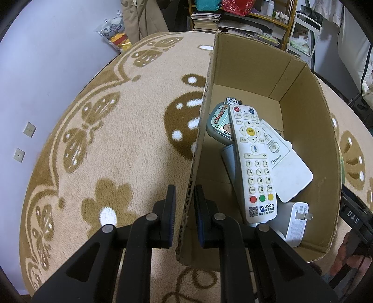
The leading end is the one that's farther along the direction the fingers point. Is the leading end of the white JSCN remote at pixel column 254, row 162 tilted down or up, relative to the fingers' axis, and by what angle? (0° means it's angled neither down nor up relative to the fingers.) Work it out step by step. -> Ends: upper column 239, row 103; lower column 260, row 223
Axis, lower to upper (right, down, forward): x=-0.02, y=-0.92, z=0.40
Fingers: x=-0.03, y=-0.26, z=0.97
Result: 52 deg up
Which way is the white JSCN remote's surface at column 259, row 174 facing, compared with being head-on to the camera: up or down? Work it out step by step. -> Normal (right, down, forward): x=0.04, y=-0.40, z=-0.92
Result: Up
